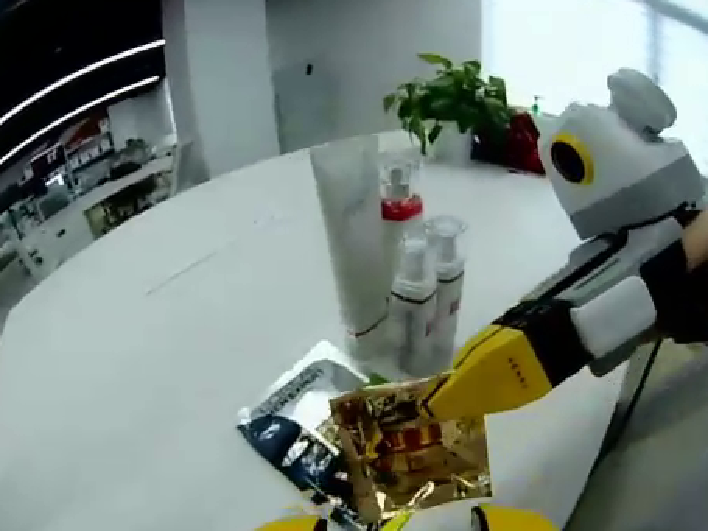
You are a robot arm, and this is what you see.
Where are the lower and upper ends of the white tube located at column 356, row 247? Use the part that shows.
column 372, row 356 and column 342, row 140
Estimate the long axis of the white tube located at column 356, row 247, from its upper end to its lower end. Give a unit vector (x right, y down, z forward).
(0.14, 0.86, 0.49)
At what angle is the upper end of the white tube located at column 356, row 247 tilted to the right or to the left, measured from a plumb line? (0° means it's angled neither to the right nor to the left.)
3 degrees left
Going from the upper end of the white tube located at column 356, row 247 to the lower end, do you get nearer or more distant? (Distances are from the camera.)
More distant
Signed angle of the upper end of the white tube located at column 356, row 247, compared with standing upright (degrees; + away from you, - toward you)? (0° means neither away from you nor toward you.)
1
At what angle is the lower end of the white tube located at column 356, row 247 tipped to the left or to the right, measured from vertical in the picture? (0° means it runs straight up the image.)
8 degrees right
